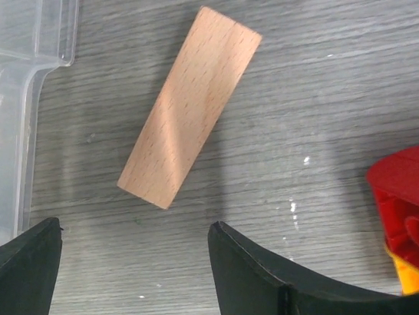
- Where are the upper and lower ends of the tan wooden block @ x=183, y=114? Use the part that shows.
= x=232, y=19 and x=140, y=197
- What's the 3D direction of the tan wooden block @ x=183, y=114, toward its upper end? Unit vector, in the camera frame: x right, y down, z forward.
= (0.48, -0.86, -0.17)
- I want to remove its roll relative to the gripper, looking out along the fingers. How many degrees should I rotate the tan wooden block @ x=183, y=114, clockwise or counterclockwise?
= turn it counterclockwise by 28 degrees
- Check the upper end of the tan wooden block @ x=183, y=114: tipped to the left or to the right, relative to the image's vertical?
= to the right
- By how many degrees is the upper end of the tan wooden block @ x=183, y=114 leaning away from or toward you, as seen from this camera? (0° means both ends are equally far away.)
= toward me by 6 degrees
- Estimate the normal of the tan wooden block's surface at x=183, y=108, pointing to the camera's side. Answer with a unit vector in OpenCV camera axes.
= (0.09, 0.24, -0.97)
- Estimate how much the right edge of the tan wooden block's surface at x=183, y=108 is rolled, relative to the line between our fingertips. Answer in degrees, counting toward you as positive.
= 7
